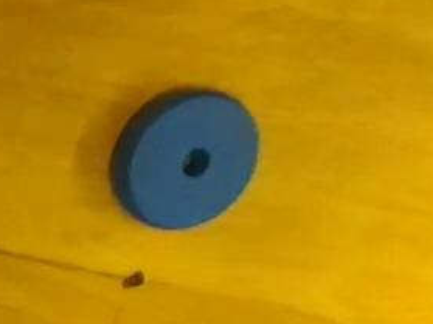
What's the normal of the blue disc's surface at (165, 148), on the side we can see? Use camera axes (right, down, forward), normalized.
x=0.52, y=0.13, z=-0.85
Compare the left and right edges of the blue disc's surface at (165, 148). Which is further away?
right
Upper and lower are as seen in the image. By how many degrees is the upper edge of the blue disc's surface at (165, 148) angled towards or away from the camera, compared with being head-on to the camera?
8 degrees towards
